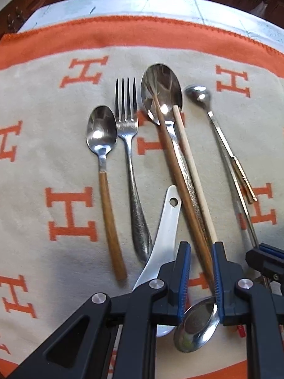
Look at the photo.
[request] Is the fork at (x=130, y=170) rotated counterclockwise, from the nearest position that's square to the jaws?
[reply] Yes
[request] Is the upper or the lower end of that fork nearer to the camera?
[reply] The lower end
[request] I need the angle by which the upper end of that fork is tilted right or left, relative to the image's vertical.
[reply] Left by 7°
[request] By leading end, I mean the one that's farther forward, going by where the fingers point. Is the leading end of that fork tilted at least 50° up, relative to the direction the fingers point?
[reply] Yes
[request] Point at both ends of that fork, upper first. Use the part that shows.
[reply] (x=124, y=78) and (x=147, y=261)
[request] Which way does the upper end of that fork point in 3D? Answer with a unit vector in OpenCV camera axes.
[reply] [-0.16, -0.98, 0.14]
